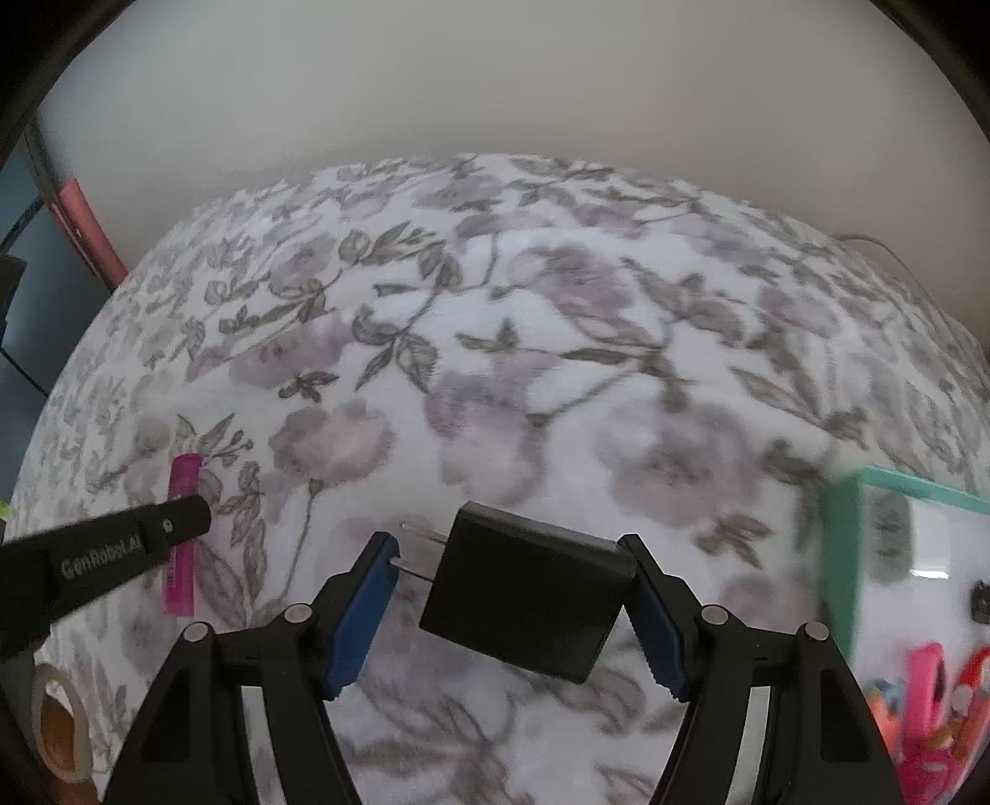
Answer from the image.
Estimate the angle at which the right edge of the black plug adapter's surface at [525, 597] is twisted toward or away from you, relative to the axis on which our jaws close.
toward me by 9°

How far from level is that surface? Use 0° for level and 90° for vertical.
23°

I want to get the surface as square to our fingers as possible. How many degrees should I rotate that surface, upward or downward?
turn it downward by 19°

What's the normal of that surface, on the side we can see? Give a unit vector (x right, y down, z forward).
[-0.17, -0.15, -0.97]

